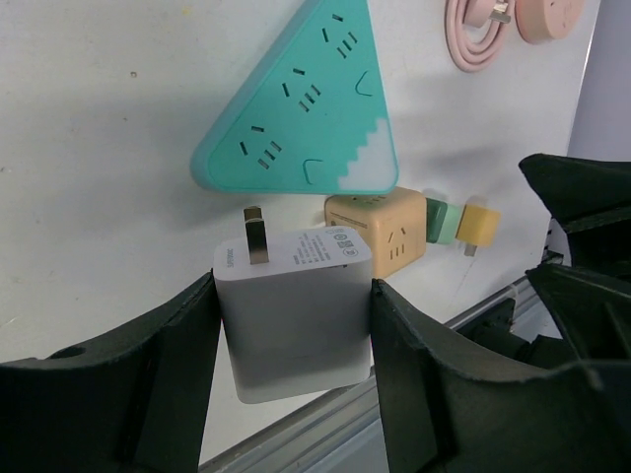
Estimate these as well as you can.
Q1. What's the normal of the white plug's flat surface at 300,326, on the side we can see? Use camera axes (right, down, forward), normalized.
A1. (0.18, 0.40, -0.90)

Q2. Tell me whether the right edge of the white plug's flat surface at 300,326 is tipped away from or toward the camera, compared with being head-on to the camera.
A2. away

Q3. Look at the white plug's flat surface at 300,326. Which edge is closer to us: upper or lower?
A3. upper

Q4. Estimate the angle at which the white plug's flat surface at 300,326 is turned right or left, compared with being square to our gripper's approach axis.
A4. 12 degrees right

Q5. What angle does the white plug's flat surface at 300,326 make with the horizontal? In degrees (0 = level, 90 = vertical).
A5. 28 degrees

